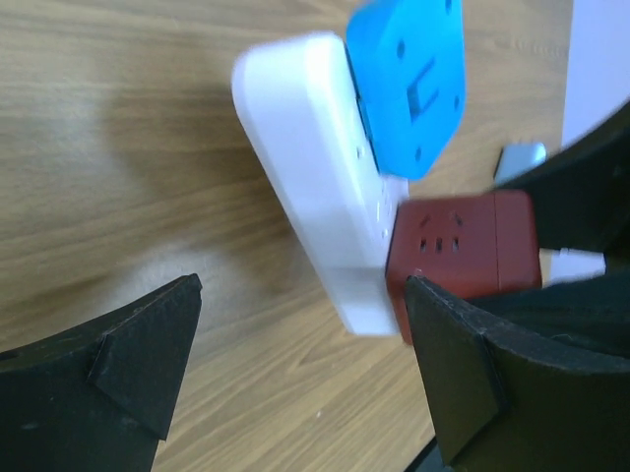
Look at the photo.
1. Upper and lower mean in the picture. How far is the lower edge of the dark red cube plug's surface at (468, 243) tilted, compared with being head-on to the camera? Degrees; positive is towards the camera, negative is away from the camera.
43
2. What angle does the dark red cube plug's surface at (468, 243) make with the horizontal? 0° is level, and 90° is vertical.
79°
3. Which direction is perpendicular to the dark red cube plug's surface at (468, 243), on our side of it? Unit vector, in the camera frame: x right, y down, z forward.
x=-0.27, y=-0.70, z=-0.66
